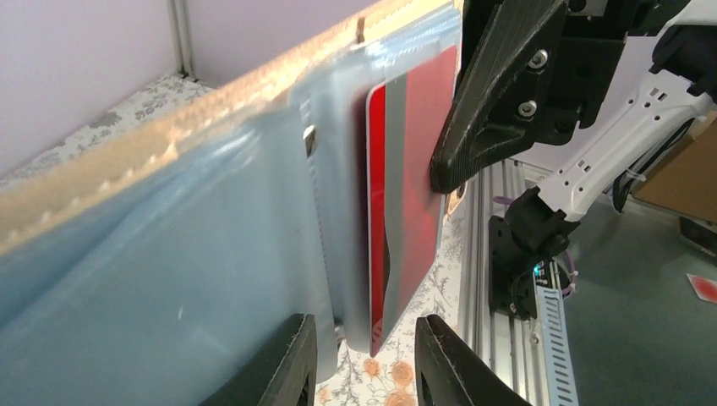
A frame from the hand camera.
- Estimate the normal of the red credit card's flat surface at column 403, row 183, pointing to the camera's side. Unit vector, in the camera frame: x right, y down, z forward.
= x=0.84, y=0.24, z=-0.48
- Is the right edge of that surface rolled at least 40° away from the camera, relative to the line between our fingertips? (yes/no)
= yes
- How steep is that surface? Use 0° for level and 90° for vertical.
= 71°
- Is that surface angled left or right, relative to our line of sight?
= right
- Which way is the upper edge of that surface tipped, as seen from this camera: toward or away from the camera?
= toward the camera
